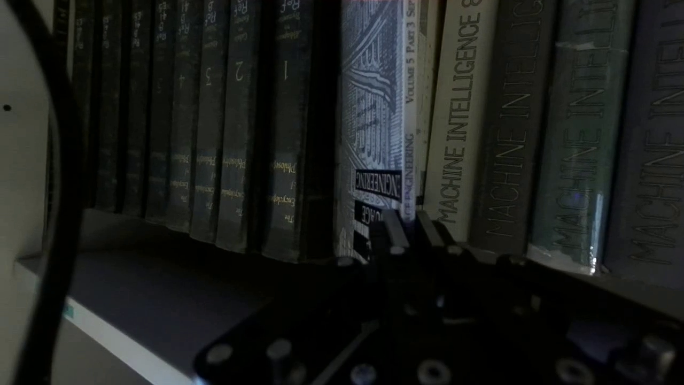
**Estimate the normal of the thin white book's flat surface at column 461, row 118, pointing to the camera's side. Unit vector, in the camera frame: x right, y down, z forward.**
[-0.60, -0.01, -0.80]

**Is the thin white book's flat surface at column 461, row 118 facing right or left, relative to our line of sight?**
left

